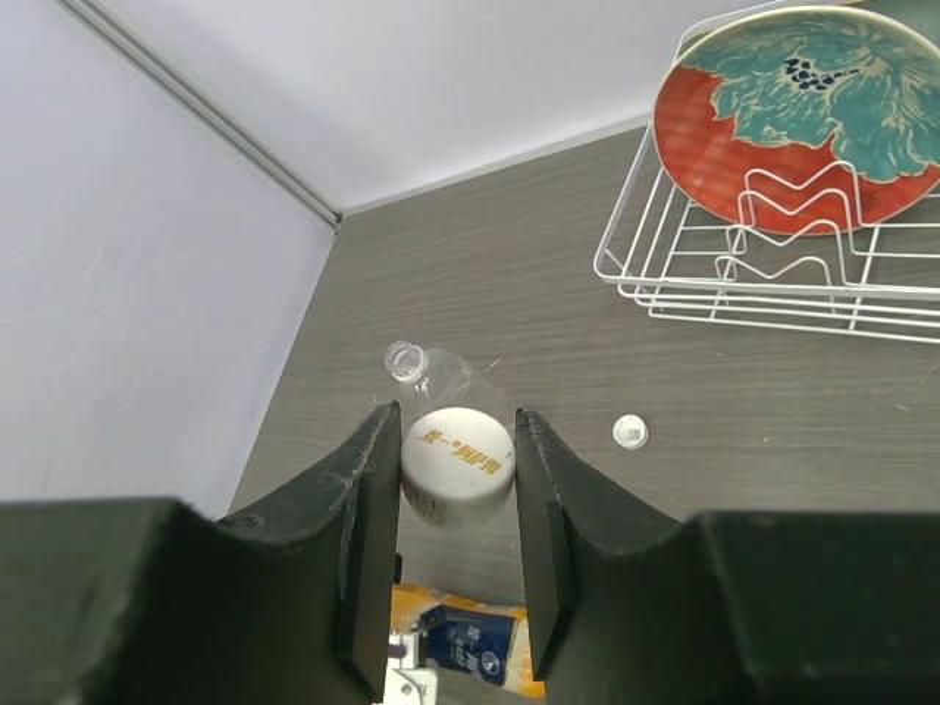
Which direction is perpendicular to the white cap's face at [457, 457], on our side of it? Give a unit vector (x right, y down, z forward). x=0.05, y=-0.63, z=-0.77
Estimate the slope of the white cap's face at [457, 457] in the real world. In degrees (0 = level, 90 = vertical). 38 degrees
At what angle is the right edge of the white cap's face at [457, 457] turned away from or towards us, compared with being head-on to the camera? 2 degrees away from us
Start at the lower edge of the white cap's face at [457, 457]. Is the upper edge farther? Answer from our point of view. yep
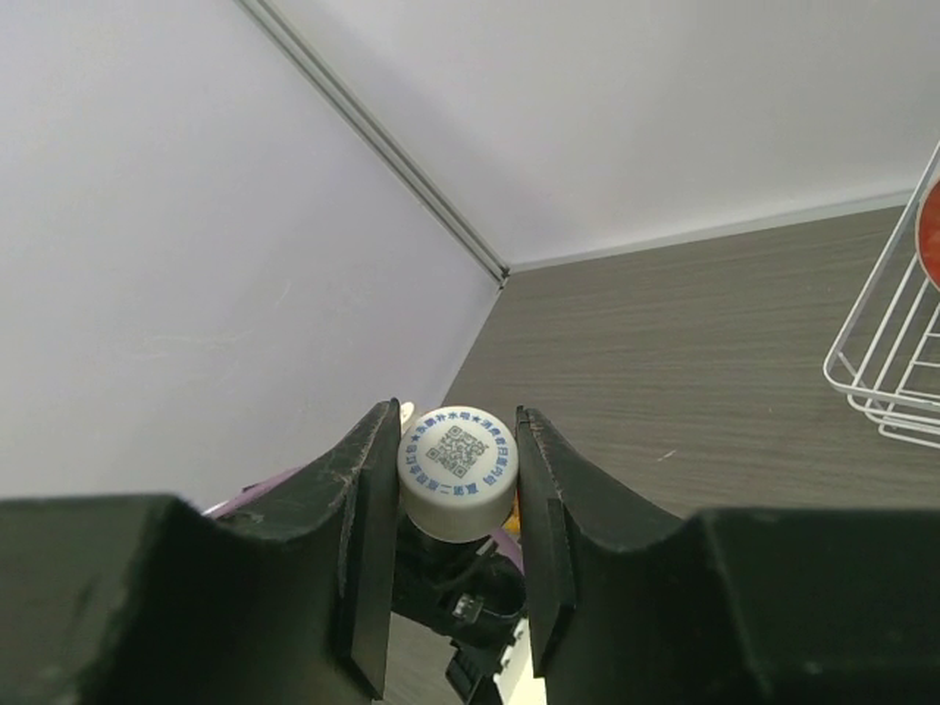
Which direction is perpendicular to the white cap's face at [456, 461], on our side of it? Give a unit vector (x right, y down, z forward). x=0.03, y=-0.71, z=-0.70
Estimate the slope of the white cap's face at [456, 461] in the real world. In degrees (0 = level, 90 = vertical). 41 degrees
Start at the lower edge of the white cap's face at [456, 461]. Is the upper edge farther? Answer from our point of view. yep
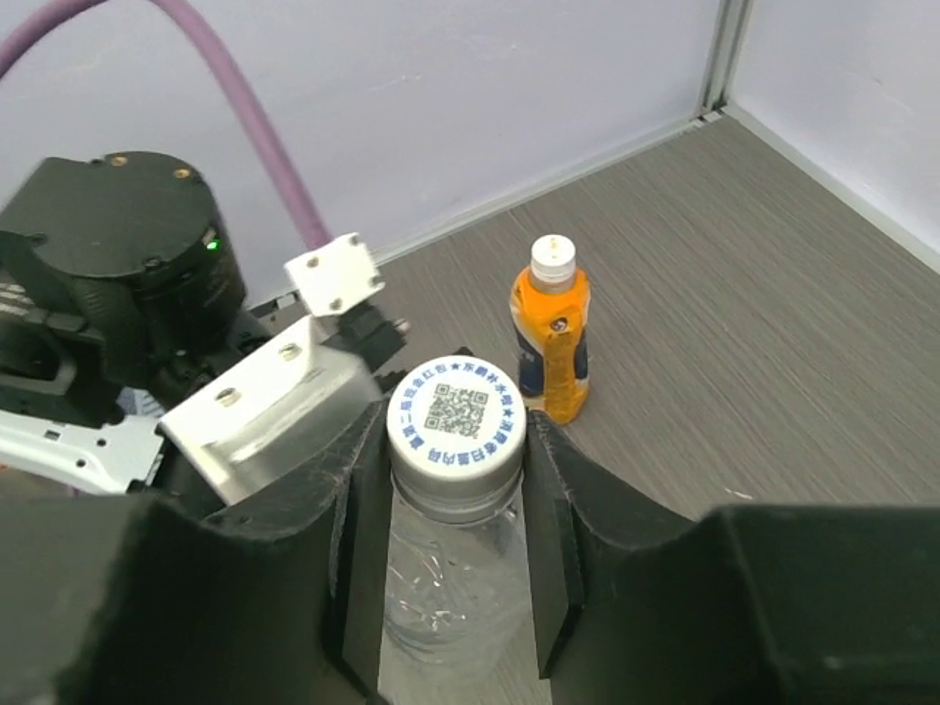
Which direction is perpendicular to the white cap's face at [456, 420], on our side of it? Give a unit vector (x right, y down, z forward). x=-0.01, y=-0.53, z=-0.85
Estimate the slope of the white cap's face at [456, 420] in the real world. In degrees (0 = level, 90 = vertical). 8 degrees
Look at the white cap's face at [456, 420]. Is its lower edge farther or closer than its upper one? closer
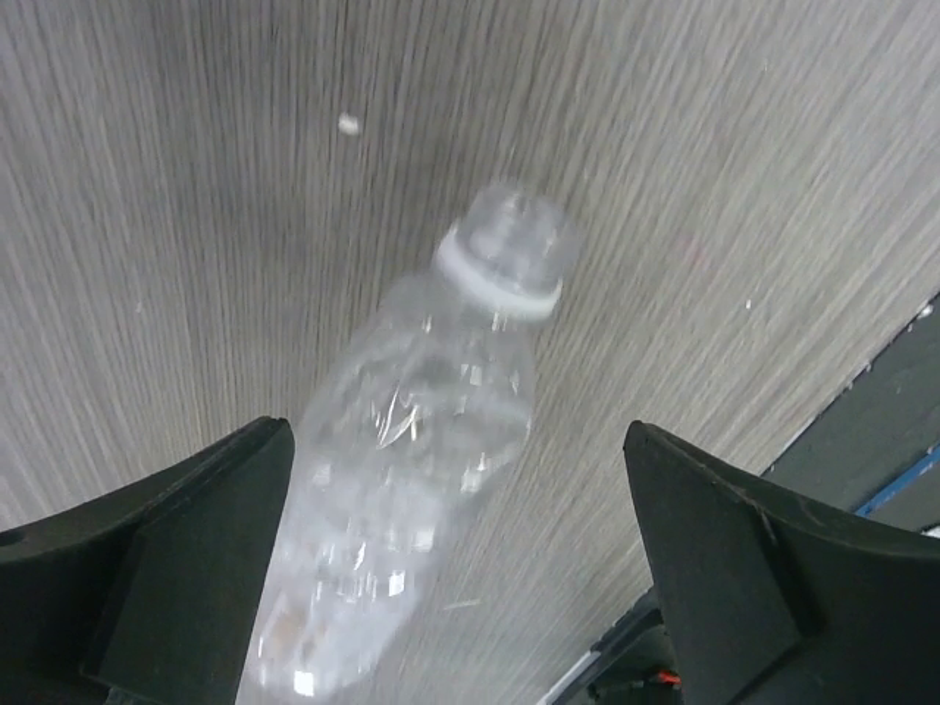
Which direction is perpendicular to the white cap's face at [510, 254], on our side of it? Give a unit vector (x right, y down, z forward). x=0.08, y=0.61, z=-0.79
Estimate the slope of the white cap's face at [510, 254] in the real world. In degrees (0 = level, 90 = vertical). 7 degrees
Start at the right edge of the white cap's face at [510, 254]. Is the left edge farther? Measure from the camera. nope
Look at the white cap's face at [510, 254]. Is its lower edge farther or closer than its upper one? farther
